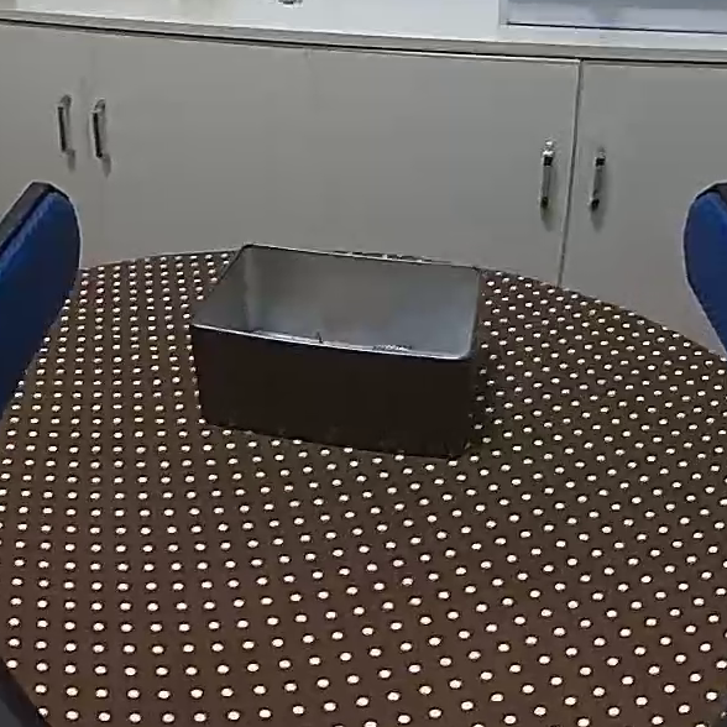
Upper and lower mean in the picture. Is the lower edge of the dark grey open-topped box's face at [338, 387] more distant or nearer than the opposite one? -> More distant
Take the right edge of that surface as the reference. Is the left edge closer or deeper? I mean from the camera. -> Deeper
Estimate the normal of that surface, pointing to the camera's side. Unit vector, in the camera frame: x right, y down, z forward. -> x=-0.18, y=0.59, z=-0.78
